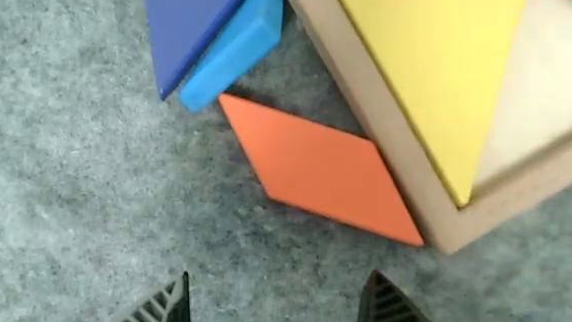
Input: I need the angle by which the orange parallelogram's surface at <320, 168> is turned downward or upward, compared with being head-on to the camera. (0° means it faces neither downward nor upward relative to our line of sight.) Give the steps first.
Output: Normal (right, down, forward): [0.08, -0.08, -0.99]
Result: Up by 4 deg
